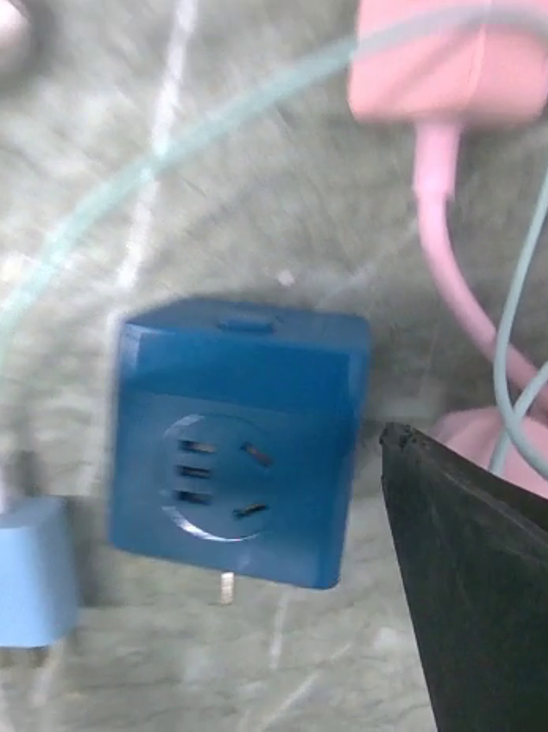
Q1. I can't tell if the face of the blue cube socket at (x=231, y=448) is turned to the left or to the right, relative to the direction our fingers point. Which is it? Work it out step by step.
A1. Normal (right, down, forward): x=-0.13, y=0.19, z=-0.97
Fingers: x=-0.06, y=-0.78, z=0.62
Result: to the left

